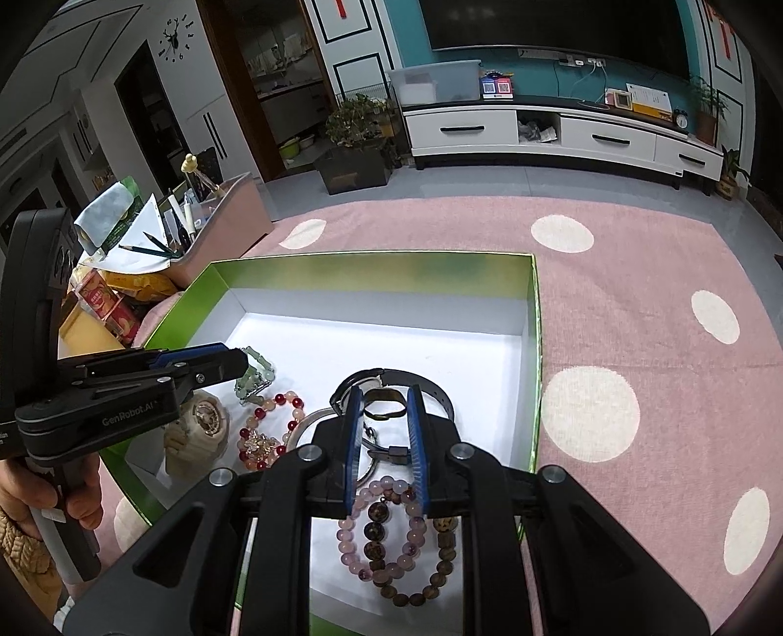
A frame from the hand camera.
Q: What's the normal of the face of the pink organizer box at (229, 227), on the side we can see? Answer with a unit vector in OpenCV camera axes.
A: [0.90, 0.19, -0.40]
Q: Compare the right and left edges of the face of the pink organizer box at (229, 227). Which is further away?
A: right
